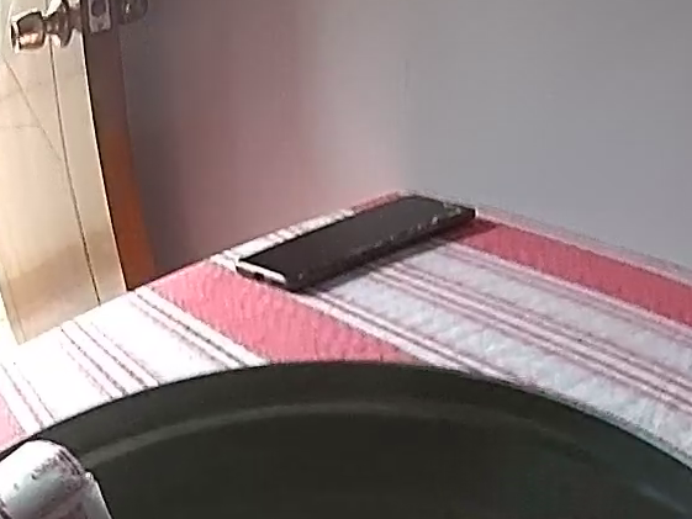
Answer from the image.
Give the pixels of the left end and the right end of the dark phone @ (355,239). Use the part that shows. (242,284) and (471,200)
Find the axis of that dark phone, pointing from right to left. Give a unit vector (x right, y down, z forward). (-0.83, 0.31, -0.47)
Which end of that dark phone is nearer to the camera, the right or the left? the left end
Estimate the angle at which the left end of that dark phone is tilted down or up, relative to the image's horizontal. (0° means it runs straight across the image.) down by 20°
